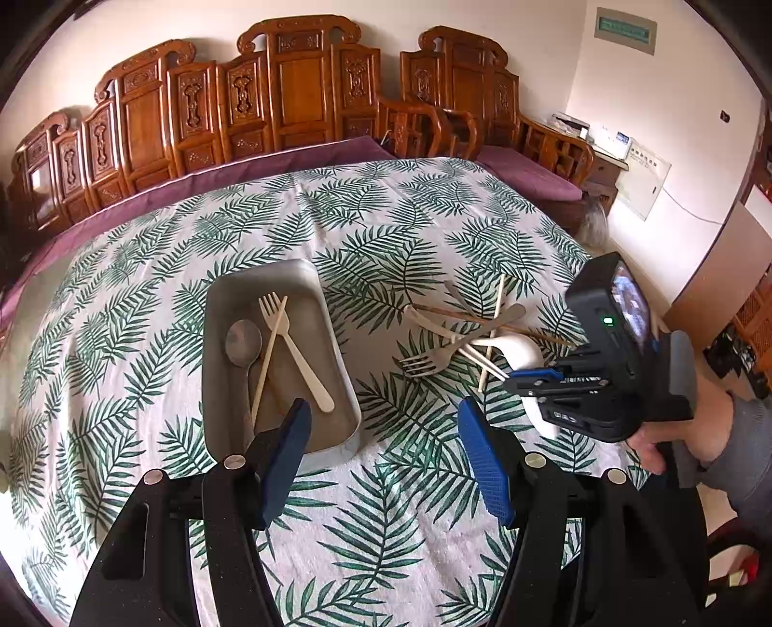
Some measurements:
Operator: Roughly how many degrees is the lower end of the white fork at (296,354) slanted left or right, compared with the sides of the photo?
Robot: Right by 31°.
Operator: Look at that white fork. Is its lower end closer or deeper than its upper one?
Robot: Closer.
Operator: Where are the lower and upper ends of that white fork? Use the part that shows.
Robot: (331,411) and (263,296)
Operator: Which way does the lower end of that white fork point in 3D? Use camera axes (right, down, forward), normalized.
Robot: [0.58, 0.65, -0.48]
